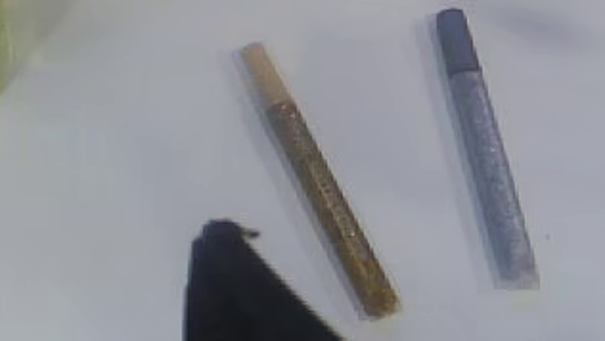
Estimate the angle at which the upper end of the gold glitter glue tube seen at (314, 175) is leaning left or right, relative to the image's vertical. 27° left
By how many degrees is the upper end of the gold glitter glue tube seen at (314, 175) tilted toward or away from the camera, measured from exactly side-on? 12° away
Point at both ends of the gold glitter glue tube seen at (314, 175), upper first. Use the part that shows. (249, 46) and (386, 315)
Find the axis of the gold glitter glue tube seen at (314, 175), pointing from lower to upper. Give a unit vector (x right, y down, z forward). (-0.42, -0.88, 0.21)
